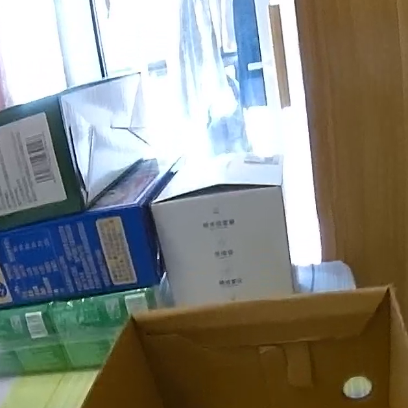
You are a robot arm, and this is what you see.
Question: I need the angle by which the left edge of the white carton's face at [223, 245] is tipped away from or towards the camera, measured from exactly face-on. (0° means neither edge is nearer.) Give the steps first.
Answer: Normal (right, down, forward): x=-0.12, y=0.31, z=-0.94
Result: Away from the camera by 5 deg

